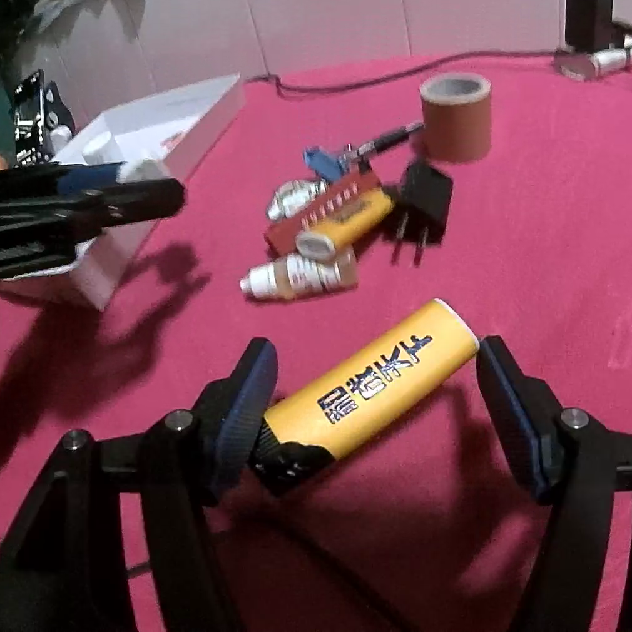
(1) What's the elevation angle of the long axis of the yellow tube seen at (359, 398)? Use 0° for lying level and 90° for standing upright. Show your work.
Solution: Ends: left (254, 470); right (459, 317)
Axis, right to left (right, down, forward): [-0.82, 0.56, -0.15]
Up: [-0.28, -0.56, -0.78]
Result: 2 degrees.
